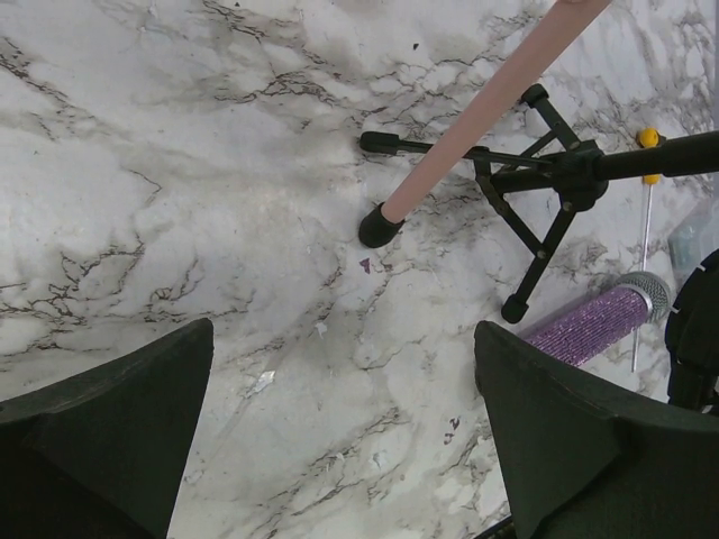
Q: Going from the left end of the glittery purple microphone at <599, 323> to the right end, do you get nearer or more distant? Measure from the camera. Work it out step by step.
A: Ends: right <666, 283>; left <538, 359>
Axis, left to right (right, down, forward): [0.82, -0.26, 0.51]
Result: more distant
